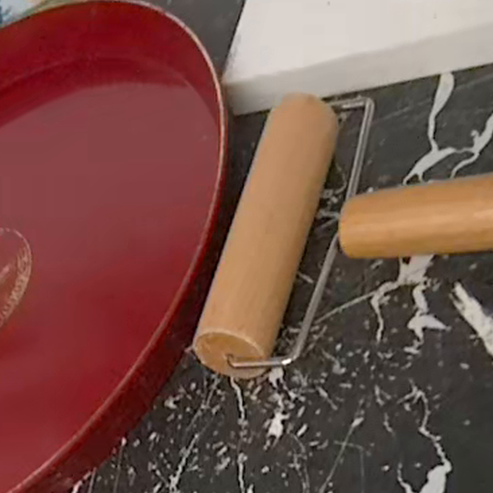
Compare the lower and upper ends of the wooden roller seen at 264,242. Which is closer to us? the lower end
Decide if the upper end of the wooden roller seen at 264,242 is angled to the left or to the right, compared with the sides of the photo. to the right
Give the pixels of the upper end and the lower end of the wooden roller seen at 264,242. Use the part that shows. 309,94 and 224,375
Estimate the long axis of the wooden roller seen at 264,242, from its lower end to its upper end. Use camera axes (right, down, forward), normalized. x=0.26, y=-0.79, z=0.56
